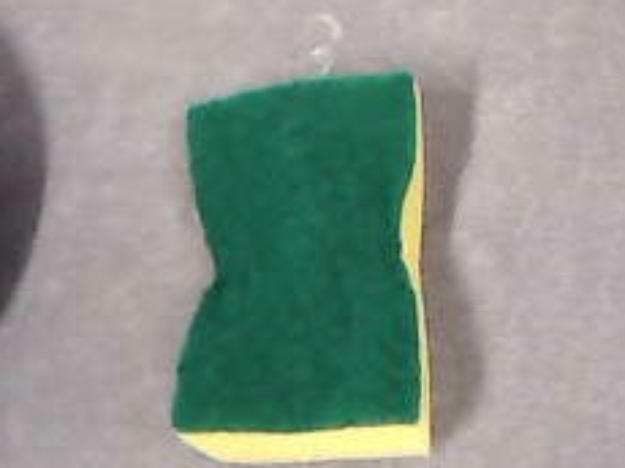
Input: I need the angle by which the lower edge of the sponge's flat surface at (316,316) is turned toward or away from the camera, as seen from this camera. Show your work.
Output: Normal (right, down, forward): (-0.28, -0.34, -0.90)
Result: toward the camera by 17 degrees
